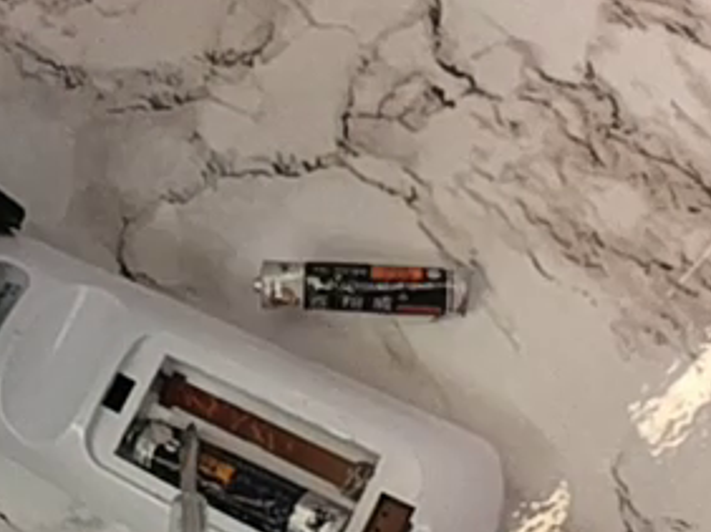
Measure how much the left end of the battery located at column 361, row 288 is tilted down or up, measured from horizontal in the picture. Up by 3 degrees.
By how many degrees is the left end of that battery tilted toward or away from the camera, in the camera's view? Toward by 4 degrees.
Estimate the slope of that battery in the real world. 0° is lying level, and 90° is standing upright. 20 degrees.
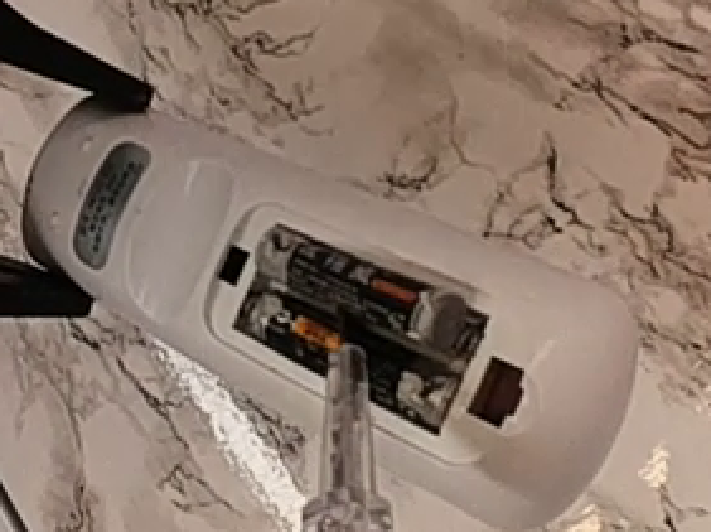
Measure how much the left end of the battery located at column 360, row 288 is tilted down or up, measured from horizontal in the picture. Up by 23 degrees.
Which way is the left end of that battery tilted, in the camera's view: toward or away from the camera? Away.
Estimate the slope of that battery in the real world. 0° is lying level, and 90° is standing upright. 2 degrees.
